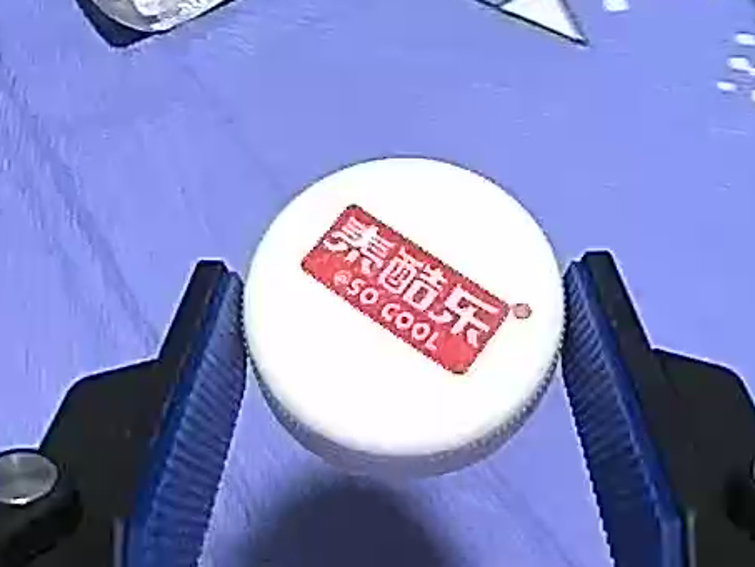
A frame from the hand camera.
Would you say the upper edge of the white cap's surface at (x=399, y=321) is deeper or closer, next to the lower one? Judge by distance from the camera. deeper
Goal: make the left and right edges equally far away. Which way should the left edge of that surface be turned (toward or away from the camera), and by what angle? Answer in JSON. {"turn": "none", "degrees": 0}
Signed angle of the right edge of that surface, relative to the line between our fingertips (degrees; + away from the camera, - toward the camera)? -1
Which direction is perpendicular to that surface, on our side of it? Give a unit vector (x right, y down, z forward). x=-0.03, y=-0.28, z=-0.96
